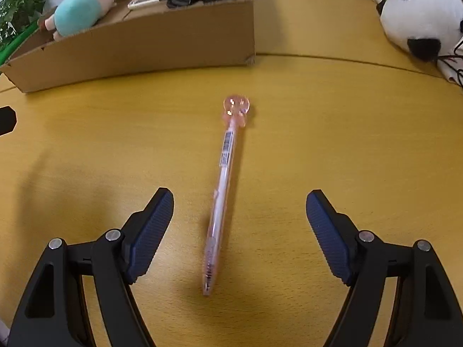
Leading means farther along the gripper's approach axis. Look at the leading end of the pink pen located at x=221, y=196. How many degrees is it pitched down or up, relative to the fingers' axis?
42 degrees up.

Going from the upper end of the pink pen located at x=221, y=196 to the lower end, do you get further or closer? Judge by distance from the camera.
Closer.

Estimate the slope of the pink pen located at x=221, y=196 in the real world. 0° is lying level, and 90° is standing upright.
4 degrees.

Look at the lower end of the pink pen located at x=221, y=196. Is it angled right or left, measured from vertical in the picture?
Left.

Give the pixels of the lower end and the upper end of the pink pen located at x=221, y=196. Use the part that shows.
x=205, y=295 and x=238, y=95

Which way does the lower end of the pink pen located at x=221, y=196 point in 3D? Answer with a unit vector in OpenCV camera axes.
x=-0.14, y=0.93, z=-0.35

